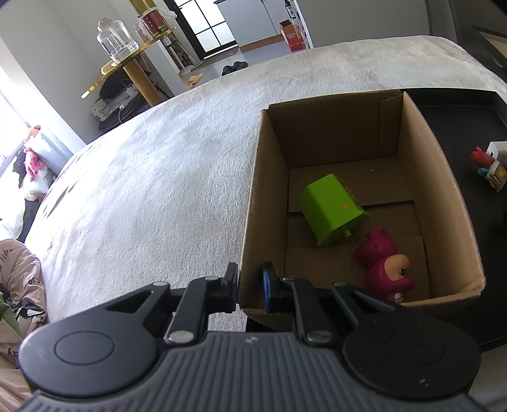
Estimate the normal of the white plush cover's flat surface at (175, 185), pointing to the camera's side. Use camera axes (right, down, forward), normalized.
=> x=-0.38, y=-0.58, z=-0.72
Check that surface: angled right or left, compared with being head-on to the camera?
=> Left
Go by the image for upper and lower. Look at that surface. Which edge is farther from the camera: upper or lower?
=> Upper
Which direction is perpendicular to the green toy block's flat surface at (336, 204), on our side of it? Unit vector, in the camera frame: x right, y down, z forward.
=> x=-0.26, y=-0.48, z=-0.84
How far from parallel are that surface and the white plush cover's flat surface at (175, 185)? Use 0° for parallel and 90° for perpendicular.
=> 11 degrees
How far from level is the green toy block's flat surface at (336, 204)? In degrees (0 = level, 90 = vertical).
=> 11 degrees
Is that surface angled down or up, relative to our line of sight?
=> Up
